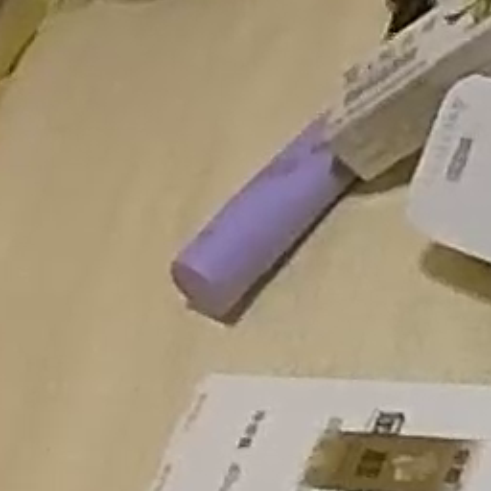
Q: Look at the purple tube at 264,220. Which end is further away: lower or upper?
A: Upper.
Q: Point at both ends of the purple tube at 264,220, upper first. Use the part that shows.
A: 341,136 and 189,306
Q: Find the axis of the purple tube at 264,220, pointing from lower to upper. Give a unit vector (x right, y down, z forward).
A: (0.63, -0.69, 0.36)
